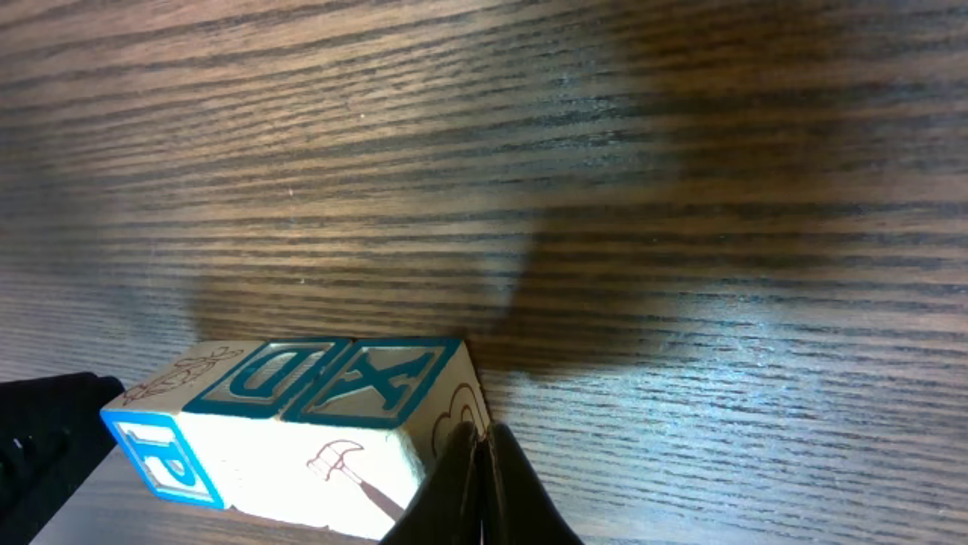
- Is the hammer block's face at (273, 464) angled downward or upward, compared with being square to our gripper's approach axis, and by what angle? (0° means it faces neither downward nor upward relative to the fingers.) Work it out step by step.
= Normal (right, down, forward): [-0.33, 0.42, -0.85]
Fingers: [0.00, -0.42, 0.91]
Result: 2° down
